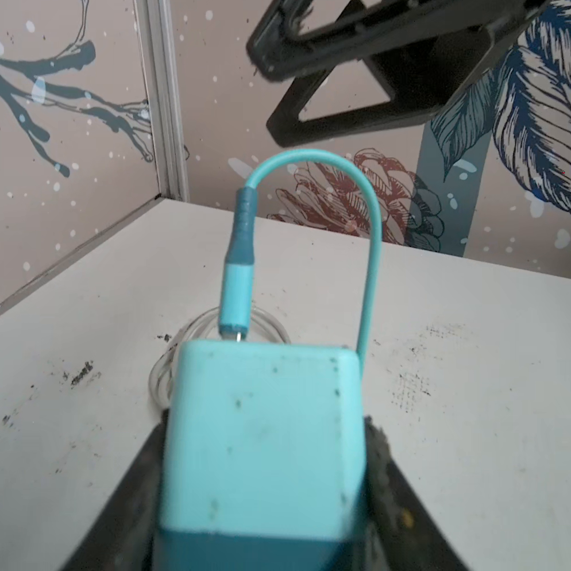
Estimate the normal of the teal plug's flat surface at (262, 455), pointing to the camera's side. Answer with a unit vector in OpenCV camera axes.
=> (0.06, -0.26, -0.96)
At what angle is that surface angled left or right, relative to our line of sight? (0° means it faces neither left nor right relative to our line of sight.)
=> 0°
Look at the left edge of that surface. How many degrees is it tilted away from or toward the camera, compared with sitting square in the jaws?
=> 1° away from the camera
